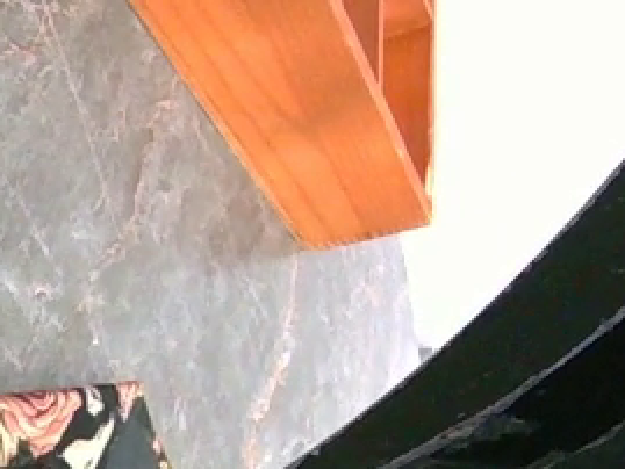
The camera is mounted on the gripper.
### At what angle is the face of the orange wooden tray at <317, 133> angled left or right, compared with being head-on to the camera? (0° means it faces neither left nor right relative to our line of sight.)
4° right

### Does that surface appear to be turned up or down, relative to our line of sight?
down

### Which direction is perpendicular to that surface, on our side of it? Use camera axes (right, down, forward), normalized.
x=0.02, y=0.88, z=-0.47

